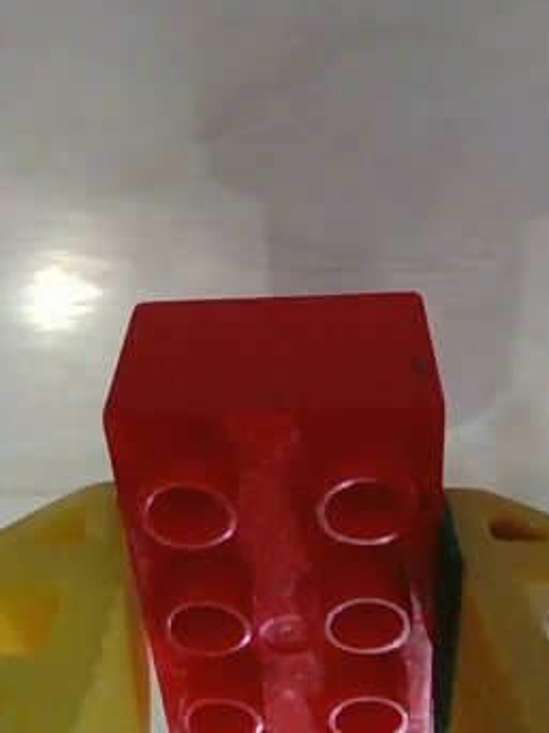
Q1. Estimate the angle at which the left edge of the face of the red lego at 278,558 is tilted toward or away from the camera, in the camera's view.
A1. 2° away.

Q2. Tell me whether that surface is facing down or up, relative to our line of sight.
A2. Down.

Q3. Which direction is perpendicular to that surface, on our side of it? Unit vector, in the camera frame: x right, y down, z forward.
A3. [-0.03, 0.53, -0.85]

